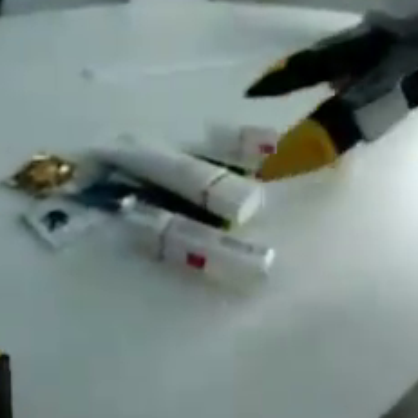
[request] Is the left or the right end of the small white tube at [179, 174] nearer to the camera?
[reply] The right end.
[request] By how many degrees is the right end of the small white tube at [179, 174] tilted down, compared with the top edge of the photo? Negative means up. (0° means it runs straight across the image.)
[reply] 23
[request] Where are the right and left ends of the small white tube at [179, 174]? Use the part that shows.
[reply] [260, 208] and [99, 141]
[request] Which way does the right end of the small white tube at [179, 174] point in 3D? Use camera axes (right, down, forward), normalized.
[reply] x=0.83, y=0.37, z=-0.43
